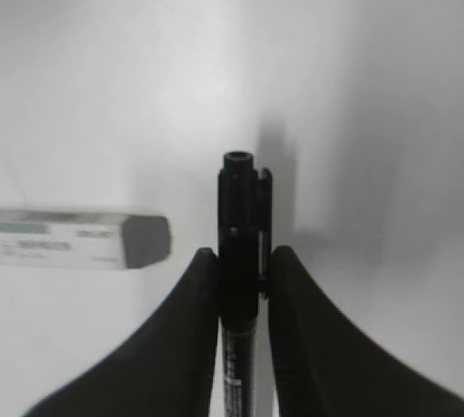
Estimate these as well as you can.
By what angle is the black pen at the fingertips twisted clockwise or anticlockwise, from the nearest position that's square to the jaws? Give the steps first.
Ends: upper [245, 151]; lower [237, 416]
Axis, lower to upper (right, down, forward): x=0.02, y=-0.94, z=-0.35
Fingers: x=0.01, y=-0.45, z=0.89
Result: 2 degrees clockwise
